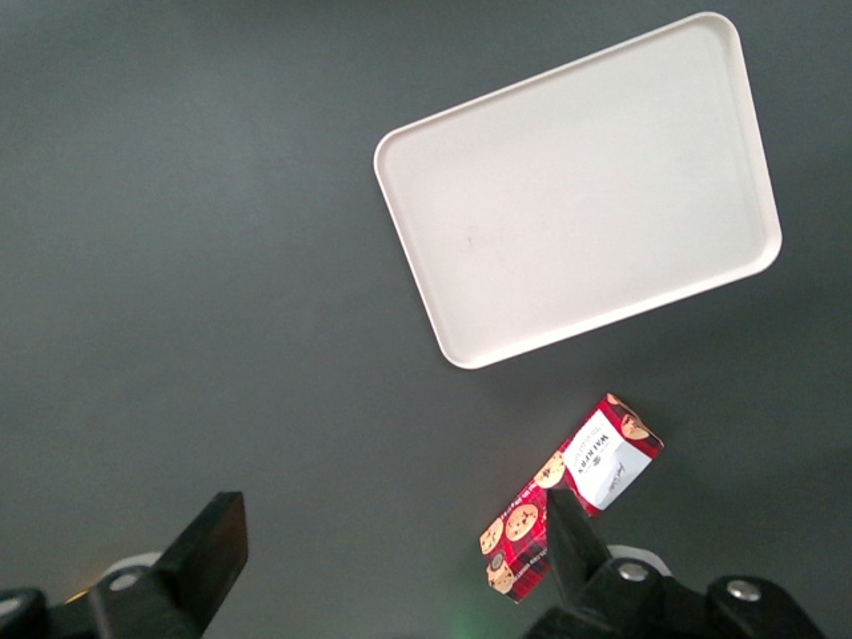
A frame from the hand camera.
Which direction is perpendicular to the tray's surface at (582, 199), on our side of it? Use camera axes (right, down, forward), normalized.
x=-0.03, y=0.19, z=-0.98
